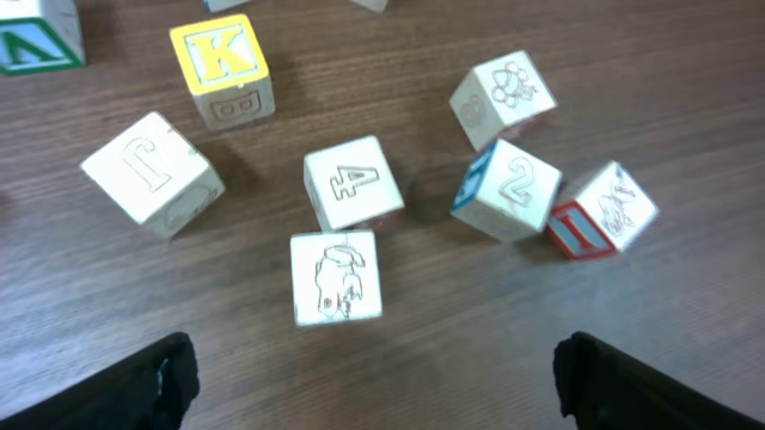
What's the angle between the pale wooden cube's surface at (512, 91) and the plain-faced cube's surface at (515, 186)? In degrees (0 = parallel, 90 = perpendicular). 2 degrees
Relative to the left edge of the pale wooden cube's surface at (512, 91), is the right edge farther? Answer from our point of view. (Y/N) Y
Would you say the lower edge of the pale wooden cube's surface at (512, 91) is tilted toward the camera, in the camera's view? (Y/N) Y
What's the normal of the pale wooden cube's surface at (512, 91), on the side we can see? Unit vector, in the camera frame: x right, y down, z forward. [0.18, -0.25, -0.95]
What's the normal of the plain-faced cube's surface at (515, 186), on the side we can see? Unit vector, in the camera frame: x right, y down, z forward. [0.17, -0.22, -0.96]
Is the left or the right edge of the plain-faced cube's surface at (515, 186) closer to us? Left
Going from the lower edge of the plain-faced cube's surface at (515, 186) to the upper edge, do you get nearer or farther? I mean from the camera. Farther
